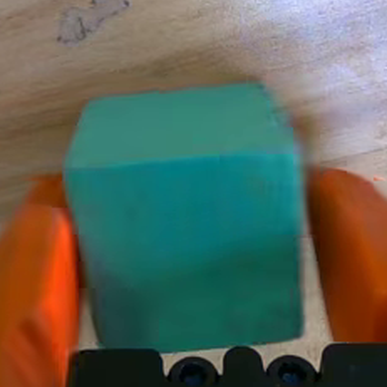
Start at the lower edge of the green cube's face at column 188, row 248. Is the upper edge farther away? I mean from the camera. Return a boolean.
false
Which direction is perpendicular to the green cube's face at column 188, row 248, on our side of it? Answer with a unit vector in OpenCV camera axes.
x=0.01, y=0.40, z=-0.92
